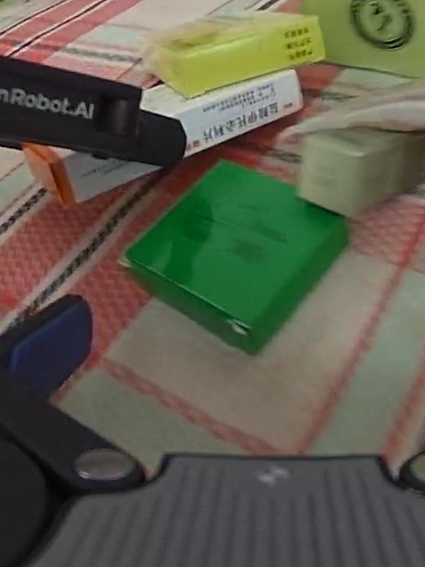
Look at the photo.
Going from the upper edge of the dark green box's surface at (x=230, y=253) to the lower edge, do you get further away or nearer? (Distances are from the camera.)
Nearer
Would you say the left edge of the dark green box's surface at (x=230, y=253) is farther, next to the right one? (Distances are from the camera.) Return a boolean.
True
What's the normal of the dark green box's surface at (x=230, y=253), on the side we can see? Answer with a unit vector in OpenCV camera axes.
(-0.22, -0.60, -0.77)
